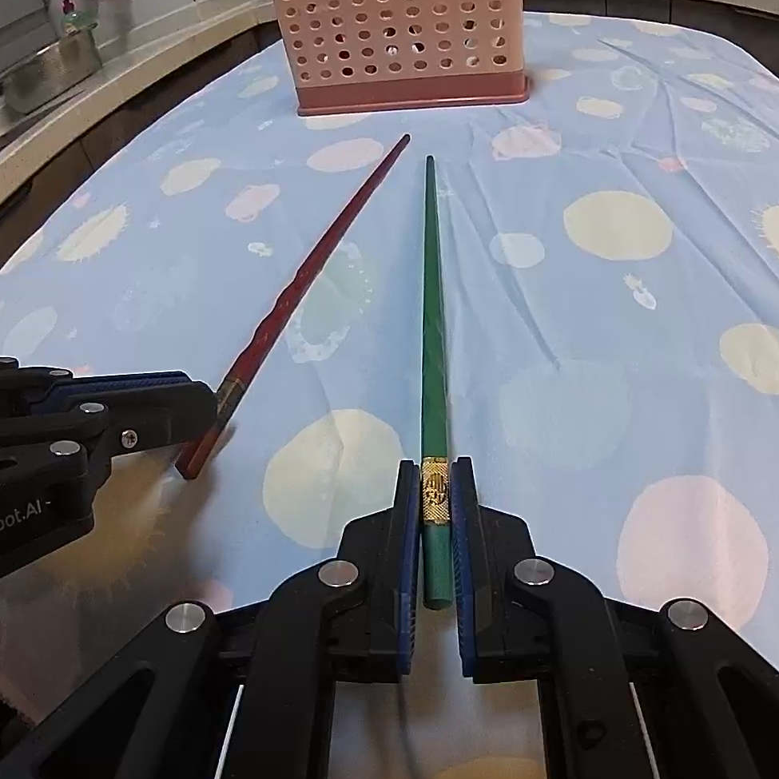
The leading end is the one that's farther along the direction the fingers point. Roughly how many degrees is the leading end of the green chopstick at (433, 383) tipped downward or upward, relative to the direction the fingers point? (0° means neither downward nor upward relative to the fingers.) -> upward by 29°
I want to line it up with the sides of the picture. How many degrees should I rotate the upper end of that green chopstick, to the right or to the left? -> turn it to the right by 1°
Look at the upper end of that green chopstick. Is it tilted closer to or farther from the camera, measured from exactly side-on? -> farther from the camera
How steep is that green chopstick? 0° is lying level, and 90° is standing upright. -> 5°
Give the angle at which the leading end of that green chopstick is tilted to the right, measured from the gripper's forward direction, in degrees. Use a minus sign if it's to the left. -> -1
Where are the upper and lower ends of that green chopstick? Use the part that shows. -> (430, 156) and (437, 609)
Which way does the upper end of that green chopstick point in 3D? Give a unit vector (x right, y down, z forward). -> x=0.05, y=-0.74, z=0.67
